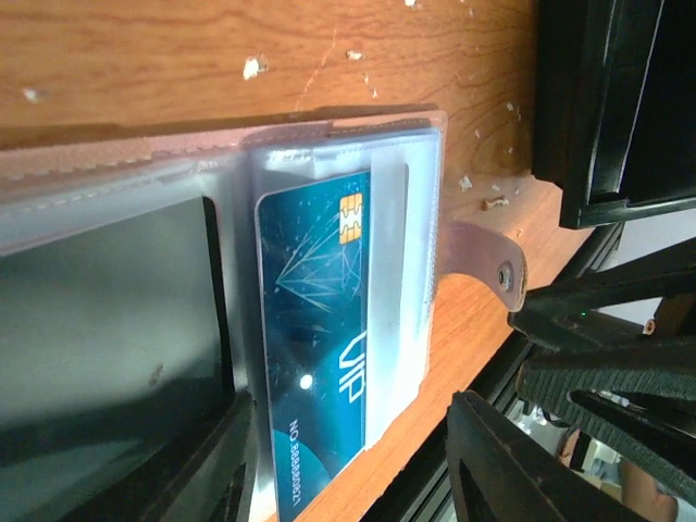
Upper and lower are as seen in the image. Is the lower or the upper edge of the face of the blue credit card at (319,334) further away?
Lower
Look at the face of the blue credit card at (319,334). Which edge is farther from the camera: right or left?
Right
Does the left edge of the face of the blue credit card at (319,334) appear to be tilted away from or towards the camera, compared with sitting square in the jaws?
Towards
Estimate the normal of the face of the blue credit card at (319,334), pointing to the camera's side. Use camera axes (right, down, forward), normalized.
(0.74, 0.22, -0.63)
